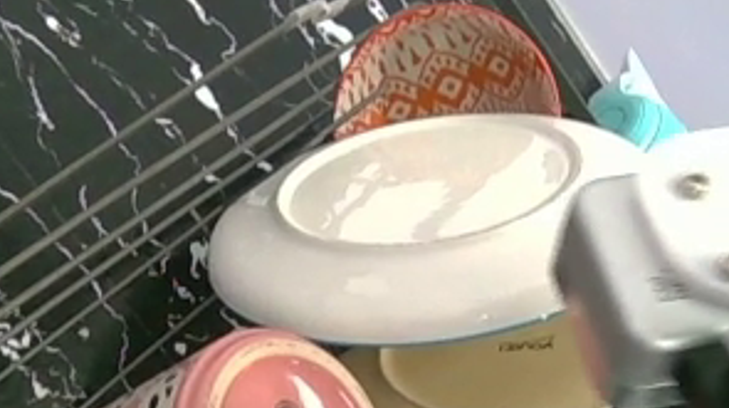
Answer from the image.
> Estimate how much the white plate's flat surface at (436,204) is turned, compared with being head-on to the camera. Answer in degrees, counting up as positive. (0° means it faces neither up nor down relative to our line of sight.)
64
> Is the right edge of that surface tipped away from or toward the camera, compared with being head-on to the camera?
Toward.
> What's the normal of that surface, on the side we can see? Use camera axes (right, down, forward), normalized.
[-0.18, -0.88, -0.43]
